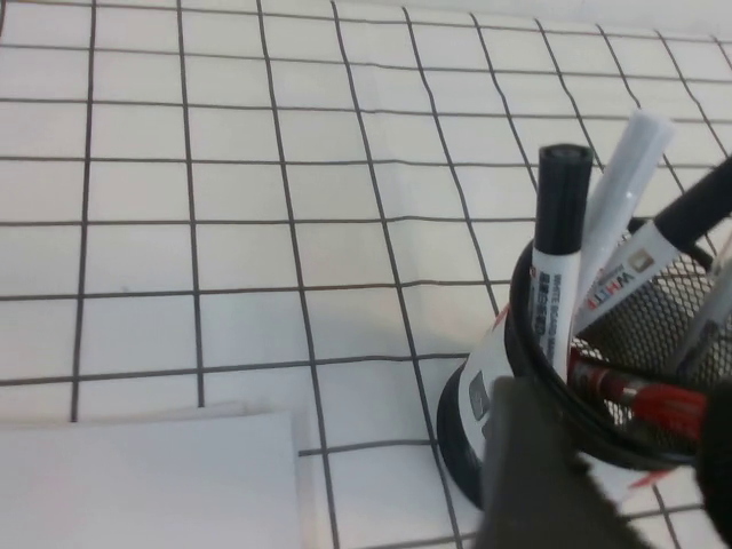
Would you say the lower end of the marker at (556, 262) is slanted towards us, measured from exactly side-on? No.
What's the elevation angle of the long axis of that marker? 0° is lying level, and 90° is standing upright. 61°.
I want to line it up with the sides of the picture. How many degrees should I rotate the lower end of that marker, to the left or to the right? Turn it right by 5°.
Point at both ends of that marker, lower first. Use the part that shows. (546, 378) and (567, 144)
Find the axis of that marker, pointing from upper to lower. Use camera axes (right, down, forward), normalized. [0.06, 0.87, 0.48]
